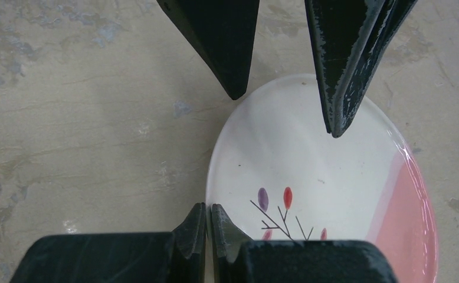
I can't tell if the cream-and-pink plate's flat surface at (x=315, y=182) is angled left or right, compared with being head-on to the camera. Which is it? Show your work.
Normal (right, down, forward): x=0.39, y=-0.20, z=-0.90
Result: right
